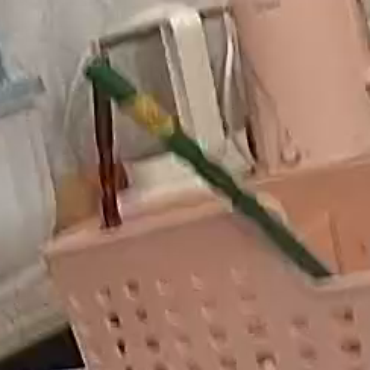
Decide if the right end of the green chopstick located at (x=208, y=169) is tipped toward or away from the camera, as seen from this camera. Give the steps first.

Ends: right (x=328, y=281); left (x=87, y=62)
Axis, left to right (right, down, forward): [0.69, 0.64, 0.33]
Result: Away from the camera

